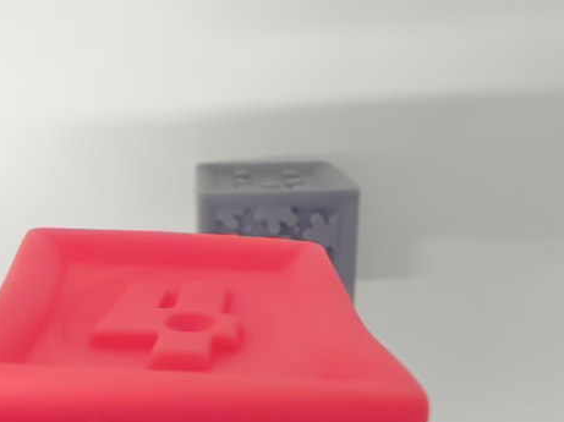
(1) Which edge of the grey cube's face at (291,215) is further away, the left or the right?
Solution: Right.
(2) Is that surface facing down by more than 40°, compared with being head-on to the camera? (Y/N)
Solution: N
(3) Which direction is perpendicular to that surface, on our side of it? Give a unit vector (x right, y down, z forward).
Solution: (0.13, 0.27, -0.95)
